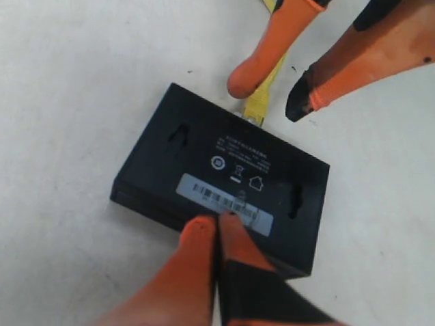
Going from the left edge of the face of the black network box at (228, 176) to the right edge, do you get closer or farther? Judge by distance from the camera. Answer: Farther
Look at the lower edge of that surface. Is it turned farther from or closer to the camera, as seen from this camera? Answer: Closer to the camera
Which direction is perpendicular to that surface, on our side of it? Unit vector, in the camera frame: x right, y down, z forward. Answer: [0.33, -0.39, -0.86]
